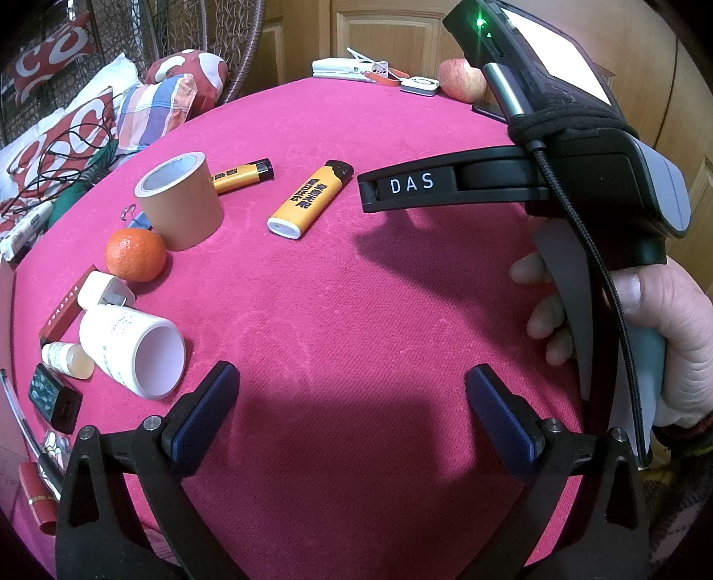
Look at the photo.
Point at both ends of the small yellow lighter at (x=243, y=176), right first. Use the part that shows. (x=272, y=167) and (x=214, y=187)
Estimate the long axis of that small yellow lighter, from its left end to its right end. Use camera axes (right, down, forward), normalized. (0.92, -0.32, 0.23)
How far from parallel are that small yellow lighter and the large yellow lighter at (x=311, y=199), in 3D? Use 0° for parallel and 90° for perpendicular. 43°
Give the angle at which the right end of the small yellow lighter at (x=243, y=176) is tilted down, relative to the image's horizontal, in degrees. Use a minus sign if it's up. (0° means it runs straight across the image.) -18
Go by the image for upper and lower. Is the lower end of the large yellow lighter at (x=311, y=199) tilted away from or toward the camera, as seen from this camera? Toward
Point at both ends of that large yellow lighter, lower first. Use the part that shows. (x=277, y=238) and (x=347, y=162)
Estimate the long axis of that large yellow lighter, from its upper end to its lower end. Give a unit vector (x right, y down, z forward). (-0.40, 0.75, -0.52)
